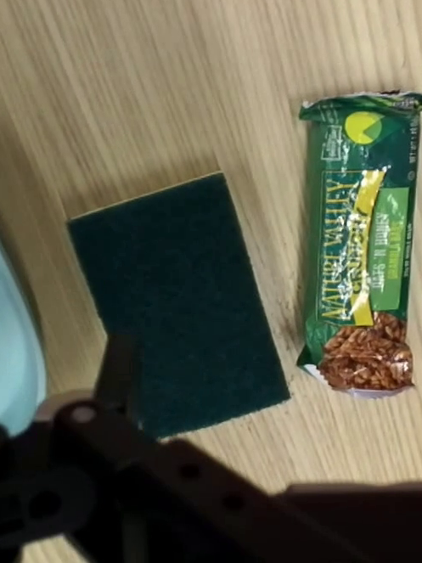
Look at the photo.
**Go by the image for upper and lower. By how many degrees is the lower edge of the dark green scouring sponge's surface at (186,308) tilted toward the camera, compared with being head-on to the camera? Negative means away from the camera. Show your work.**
Normal (right, down, forward): (0.05, 0.28, -0.96)
Result: -18

